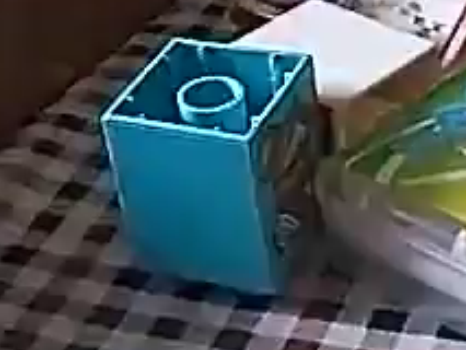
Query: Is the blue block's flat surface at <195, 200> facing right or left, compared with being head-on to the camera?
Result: Left.
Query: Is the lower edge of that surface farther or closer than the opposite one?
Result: Farther.
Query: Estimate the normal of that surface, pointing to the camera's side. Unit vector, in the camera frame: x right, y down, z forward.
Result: (-0.41, 0.58, -0.71)
